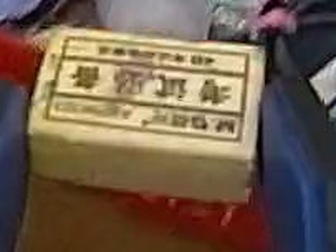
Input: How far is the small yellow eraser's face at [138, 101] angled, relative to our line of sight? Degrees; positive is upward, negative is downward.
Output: 42
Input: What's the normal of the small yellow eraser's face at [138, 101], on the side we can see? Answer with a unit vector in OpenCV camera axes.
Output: [0.01, -0.66, -0.75]
